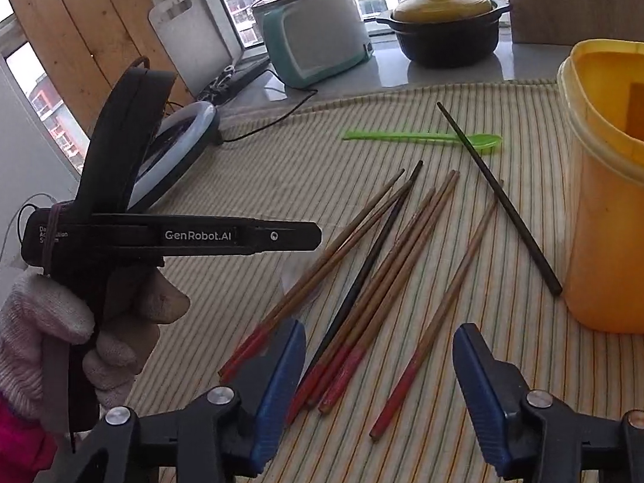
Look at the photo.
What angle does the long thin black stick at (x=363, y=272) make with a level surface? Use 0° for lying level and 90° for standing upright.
0°

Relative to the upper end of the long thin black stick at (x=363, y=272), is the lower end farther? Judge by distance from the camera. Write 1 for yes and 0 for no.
0

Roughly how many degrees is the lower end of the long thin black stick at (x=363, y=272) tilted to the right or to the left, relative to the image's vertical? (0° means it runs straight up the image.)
28° to the left

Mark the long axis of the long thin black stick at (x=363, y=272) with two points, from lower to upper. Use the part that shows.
(x=303, y=384) and (x=422, y=160)

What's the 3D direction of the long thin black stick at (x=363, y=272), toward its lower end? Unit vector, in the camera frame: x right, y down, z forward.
(-0.48, 0.76, -0.44)

